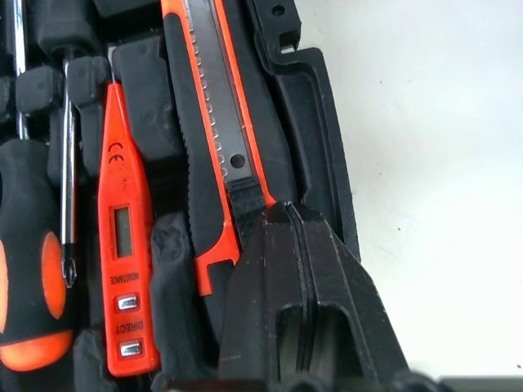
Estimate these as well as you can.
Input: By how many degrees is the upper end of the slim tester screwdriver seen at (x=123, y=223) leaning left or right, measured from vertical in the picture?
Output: 3 degrees left
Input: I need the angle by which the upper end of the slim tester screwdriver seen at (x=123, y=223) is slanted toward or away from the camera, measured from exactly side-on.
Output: 17 degrees away
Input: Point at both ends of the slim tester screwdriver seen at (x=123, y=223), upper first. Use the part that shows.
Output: (x=116, y=77) and (x=132, y=375)
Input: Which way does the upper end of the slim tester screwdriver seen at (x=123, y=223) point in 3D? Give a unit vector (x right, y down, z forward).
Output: (-0.17, -0.95, 0.28)
